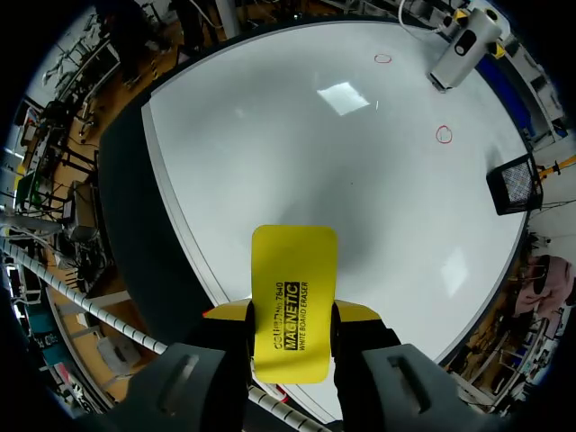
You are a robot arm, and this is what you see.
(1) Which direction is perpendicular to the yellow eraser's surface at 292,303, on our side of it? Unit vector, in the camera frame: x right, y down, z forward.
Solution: x=-0.01, y=-0.20, z=-0.98
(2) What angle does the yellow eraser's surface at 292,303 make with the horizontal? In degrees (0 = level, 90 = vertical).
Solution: 4°.
